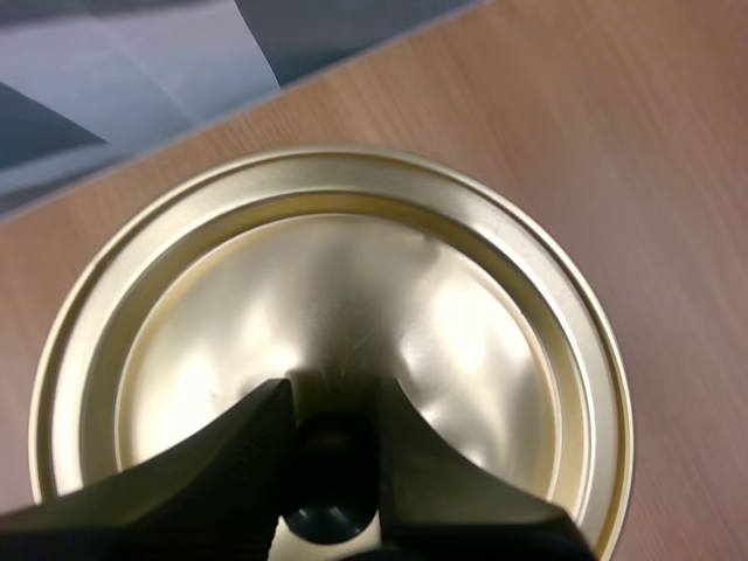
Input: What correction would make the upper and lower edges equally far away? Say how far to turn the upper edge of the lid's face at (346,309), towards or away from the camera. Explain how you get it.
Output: Normal (right, down, forward): (-0.01, -0.06, -1.00)
Result: 0°
